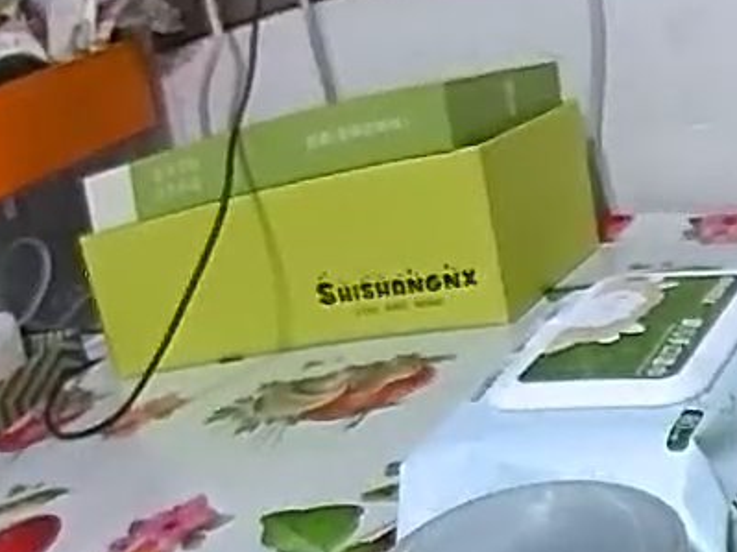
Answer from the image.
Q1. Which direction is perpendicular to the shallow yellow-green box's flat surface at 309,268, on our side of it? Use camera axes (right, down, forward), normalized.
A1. (-0.45, 0.32, -0.83)

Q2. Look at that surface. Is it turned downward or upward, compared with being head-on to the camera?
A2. Down

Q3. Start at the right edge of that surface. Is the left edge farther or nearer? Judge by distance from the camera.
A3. Farther

